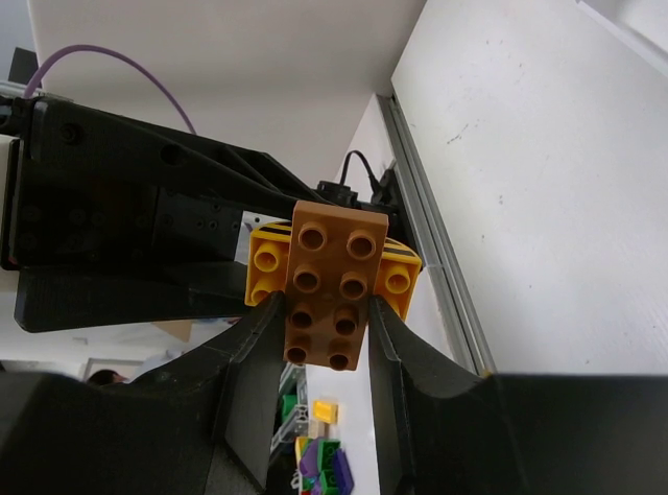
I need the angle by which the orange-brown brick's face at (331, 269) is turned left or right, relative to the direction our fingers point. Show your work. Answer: Normal (right, down, forward): (-0.05, 0.34, -0.94)
Fingers: (0.02, -0.76, 0.64)
Result: left by 2°
